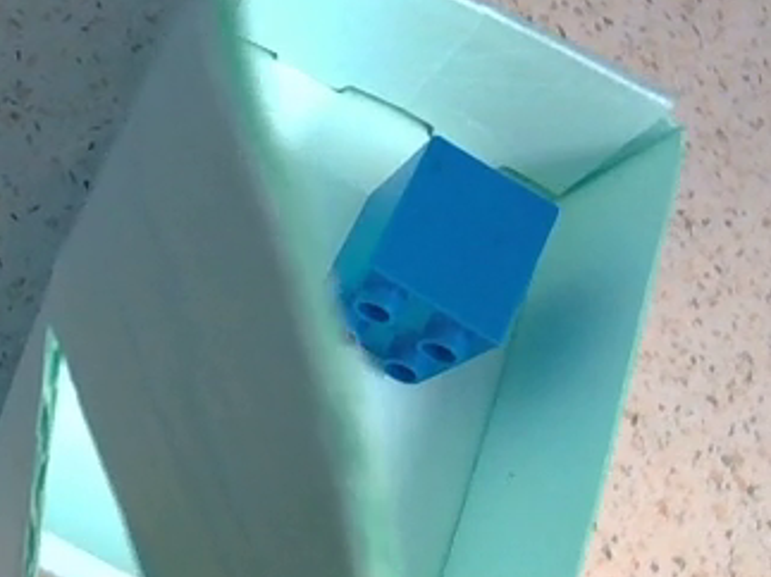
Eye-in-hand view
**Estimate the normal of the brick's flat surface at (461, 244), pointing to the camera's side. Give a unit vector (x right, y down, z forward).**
x=0.46, y=-0.30, z=-0.84

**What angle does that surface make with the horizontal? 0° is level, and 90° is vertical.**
5°

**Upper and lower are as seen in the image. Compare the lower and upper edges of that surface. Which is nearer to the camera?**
the lower edge

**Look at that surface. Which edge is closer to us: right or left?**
the left edge

